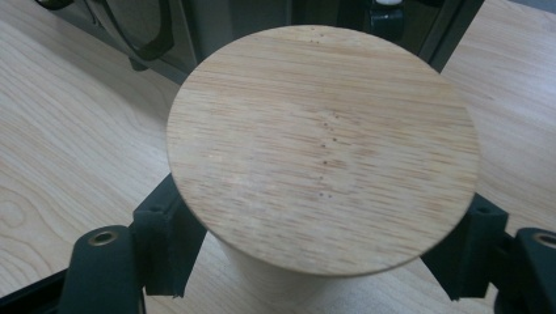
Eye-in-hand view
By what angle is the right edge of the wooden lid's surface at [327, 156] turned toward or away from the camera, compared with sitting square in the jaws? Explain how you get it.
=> Normal (right, down, forward): x=0.01, y=-0.47, z=-0.88
Line between the fingertips: x=1.00, y=0.01, z=0.01
Result: 0 degrees.
